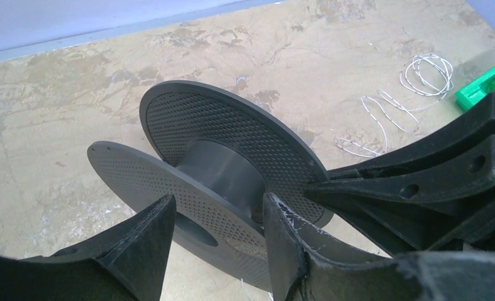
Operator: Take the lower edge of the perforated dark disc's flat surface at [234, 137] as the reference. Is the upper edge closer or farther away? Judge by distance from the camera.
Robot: closer
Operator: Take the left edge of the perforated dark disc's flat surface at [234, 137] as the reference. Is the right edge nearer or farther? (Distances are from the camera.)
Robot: nearer
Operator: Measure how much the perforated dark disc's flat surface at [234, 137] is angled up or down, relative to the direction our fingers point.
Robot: down by 4 deg
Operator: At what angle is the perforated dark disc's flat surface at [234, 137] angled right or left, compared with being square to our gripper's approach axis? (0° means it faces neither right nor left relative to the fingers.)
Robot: left by 25 deg
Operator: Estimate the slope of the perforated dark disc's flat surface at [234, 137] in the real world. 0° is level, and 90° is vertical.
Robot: 79 deg
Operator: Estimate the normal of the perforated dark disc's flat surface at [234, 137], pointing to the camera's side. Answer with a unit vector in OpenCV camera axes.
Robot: (-0.39, 0.70, -0.59)
